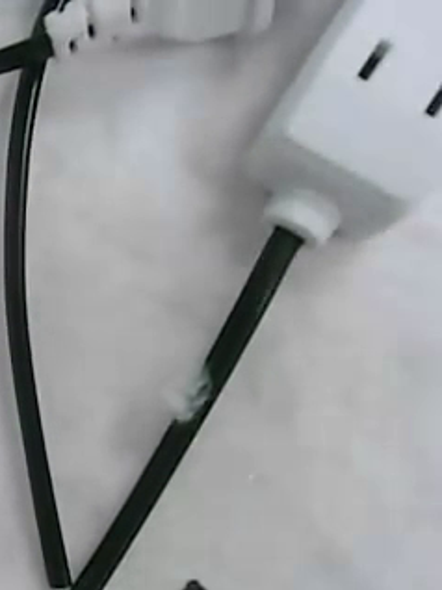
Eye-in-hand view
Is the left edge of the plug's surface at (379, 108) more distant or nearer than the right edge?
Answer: nearer
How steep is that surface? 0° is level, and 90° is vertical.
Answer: 12 degrees
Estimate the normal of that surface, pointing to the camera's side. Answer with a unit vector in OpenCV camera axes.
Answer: (0.12, -0.01, -0.99)
